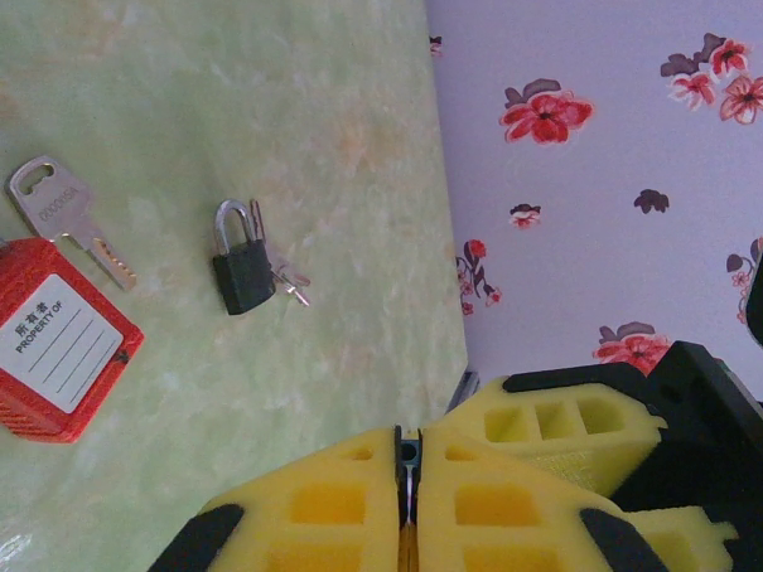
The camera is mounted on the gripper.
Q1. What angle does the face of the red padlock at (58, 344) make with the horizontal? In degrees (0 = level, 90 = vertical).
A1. 0°

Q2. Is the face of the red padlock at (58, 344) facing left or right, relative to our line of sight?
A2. Right

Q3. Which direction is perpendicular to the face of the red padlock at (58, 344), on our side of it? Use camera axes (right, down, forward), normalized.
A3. x=0.93, y=-0.06, z=-0.37

